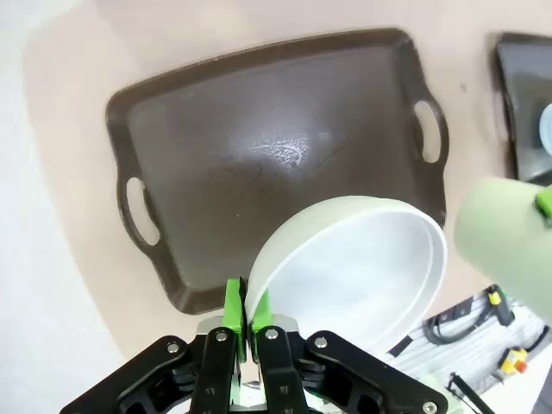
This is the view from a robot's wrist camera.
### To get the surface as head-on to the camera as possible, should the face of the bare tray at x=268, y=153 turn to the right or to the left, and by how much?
Turn it to the left by 7°

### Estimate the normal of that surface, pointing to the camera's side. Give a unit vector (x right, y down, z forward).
[0.14, 0.21, -0.97]

